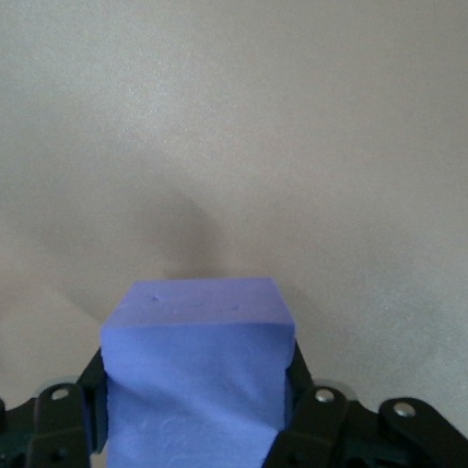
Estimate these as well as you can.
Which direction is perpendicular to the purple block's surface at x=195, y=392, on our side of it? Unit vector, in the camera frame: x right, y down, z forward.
x=0.04, y=0.15, z=-0.99
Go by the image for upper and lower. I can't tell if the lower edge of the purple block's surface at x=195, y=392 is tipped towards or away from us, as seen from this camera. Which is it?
Away from us
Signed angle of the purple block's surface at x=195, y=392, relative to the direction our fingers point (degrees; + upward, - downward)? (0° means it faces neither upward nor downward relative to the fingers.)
0
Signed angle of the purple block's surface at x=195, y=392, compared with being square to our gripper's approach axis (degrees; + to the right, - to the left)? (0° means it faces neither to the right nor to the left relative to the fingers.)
2
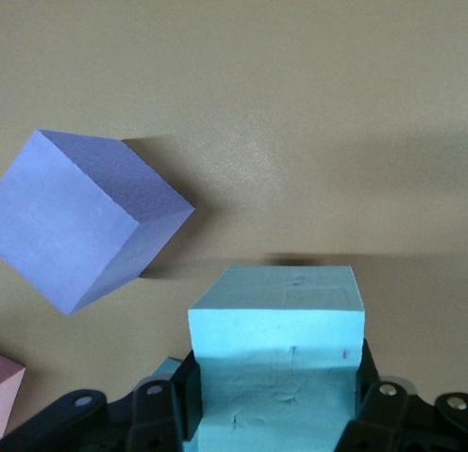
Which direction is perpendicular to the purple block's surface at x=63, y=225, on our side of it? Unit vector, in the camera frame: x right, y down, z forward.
x=-0.29, y=0.15, z=-0.94
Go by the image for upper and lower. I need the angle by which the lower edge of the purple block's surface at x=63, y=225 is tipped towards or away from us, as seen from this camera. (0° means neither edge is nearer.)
Away from us by 11°
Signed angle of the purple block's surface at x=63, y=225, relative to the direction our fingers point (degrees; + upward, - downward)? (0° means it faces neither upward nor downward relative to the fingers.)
-4
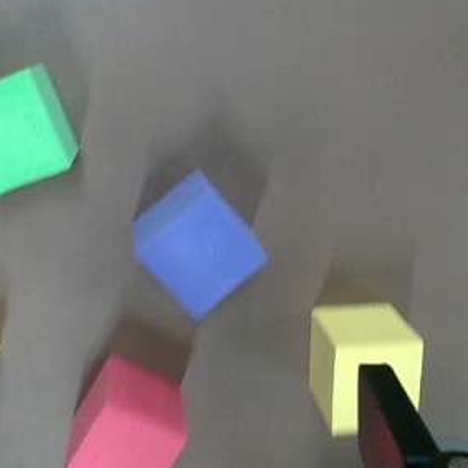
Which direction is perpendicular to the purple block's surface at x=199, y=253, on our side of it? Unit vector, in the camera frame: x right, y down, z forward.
x=0.16, y=0.32, z=-0.93
